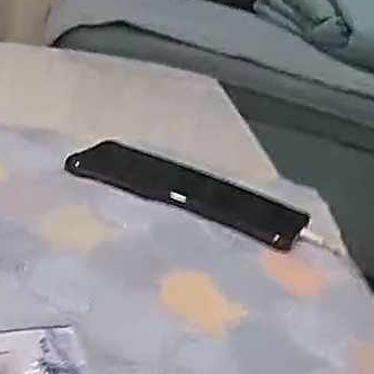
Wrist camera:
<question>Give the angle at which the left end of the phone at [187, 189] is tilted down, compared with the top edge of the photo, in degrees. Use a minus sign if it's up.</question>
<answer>-21</answer>
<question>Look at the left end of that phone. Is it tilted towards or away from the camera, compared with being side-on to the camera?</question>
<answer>away</answer>
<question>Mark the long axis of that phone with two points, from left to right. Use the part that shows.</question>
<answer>[69, 149] and [301, 237]</answer>
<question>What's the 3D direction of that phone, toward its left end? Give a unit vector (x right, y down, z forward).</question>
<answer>x=-0.91, y=-0.34, z=0.25</answer>
